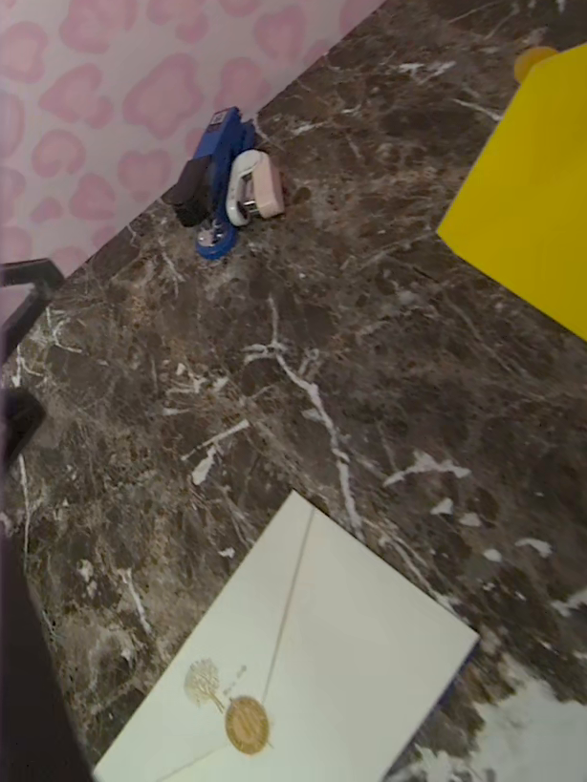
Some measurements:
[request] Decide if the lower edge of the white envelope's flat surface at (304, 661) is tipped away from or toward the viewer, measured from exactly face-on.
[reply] Toward the viewer
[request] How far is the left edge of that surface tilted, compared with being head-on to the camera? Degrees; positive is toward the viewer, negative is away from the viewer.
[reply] -23
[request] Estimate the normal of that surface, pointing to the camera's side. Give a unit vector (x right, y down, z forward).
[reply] [-0.39, -0.44, -0.81]
